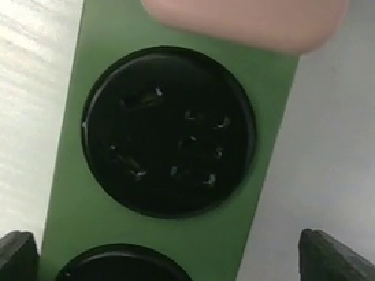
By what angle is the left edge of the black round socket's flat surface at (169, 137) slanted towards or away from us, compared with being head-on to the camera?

away by 3°

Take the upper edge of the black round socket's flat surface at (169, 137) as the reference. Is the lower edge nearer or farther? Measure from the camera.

farther

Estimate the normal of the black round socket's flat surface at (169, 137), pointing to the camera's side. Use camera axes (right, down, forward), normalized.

[-0.02, 0.26, -0.96]

